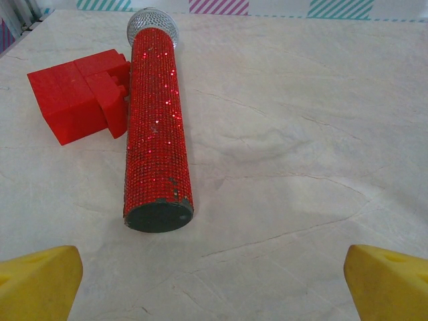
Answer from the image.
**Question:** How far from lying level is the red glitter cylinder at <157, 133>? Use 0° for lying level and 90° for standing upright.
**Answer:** 2 degrees

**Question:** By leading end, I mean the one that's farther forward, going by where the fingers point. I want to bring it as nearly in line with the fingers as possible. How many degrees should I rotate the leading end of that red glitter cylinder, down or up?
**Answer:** turn it 27 degrees down

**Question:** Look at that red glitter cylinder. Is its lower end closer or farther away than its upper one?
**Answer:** closer

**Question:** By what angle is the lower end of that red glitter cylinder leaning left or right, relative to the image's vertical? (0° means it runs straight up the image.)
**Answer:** 3 degrees right

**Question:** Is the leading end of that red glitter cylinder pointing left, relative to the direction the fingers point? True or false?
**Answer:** true

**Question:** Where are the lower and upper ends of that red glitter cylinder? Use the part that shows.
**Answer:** <162, 231> and <151, 27>

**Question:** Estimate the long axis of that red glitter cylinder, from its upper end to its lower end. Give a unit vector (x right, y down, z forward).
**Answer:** [0.17, 0.78, -0.60]

